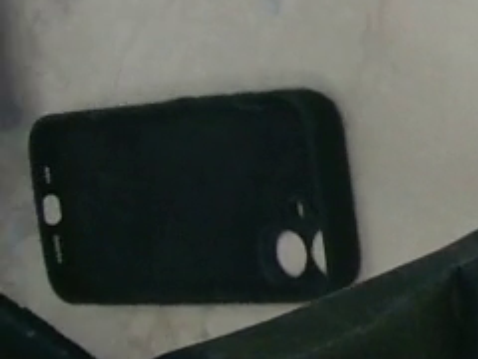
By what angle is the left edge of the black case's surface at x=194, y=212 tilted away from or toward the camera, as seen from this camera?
54 degrees away
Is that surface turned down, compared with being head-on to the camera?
yep
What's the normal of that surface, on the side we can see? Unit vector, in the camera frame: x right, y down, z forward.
(-0.78, 0.18, -0.60)
